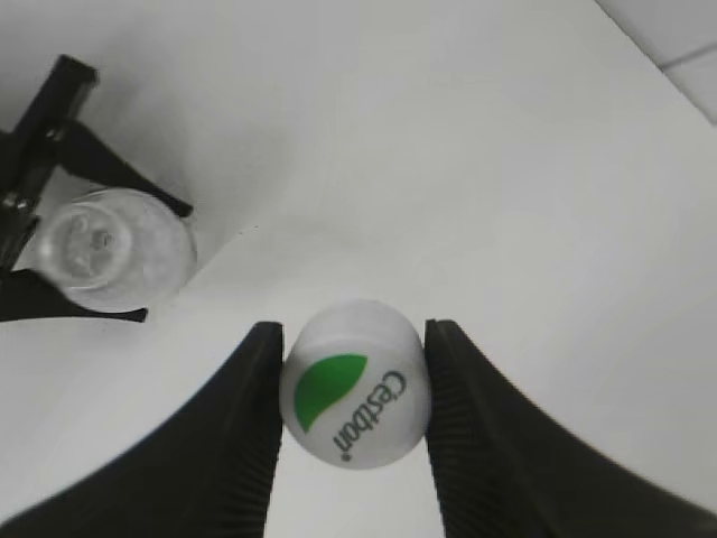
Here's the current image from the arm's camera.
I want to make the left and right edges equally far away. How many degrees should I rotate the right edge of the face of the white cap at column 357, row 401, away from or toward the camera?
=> turn it 5 degrees away from the camera
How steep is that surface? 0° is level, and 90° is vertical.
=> 24 degrees
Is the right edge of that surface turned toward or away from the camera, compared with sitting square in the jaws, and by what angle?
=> 5 degrees toward
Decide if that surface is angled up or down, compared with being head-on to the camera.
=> down
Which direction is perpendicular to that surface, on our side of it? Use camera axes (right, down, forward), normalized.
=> [-0.07, 0.38, -0.92]
